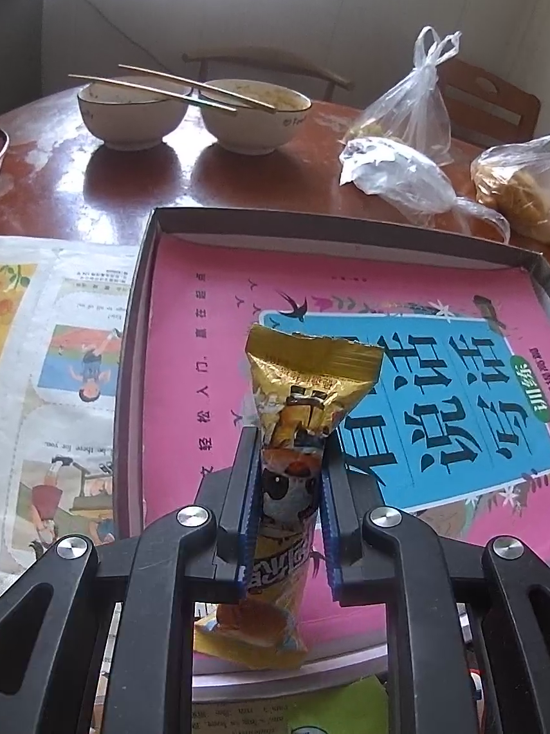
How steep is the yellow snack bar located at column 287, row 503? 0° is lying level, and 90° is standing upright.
36 degrees
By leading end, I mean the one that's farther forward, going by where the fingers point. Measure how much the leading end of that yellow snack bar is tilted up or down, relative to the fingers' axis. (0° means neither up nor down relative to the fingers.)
70 degrees up
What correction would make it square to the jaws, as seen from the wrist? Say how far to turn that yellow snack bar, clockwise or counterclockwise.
turn it 8 degrees counterclockwise
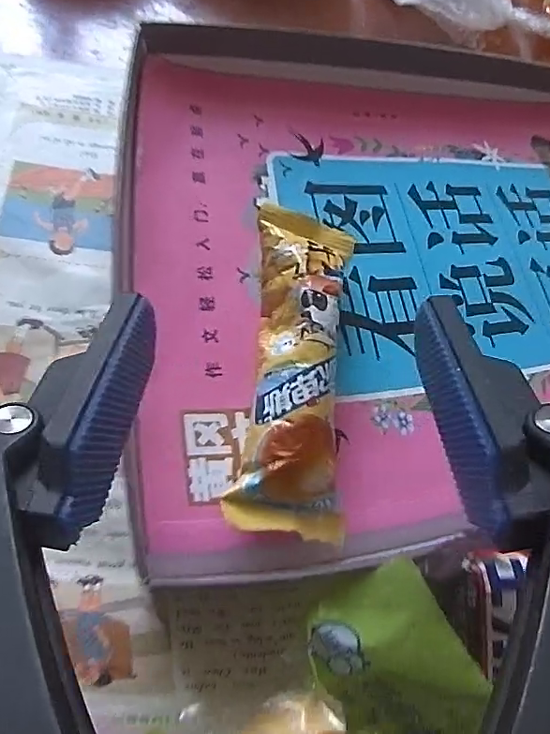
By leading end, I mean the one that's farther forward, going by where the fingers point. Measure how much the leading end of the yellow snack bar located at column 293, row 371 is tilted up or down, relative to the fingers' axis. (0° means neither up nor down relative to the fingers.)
30 degrees up
